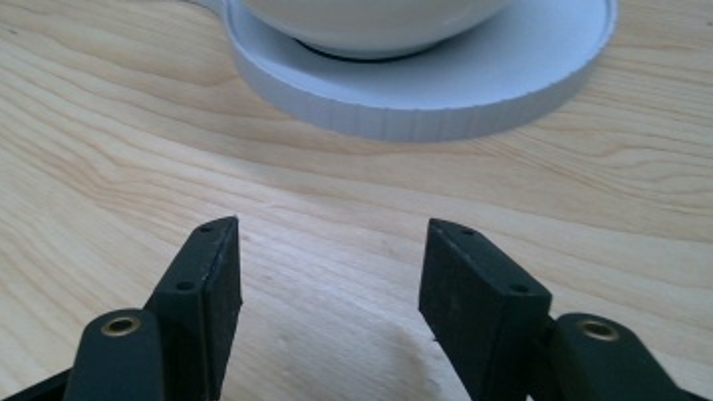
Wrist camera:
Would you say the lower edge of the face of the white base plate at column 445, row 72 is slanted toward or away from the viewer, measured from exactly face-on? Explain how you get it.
Normal (right, down, forward): [0.03, -0.63, -0.77]
Result: Toward.
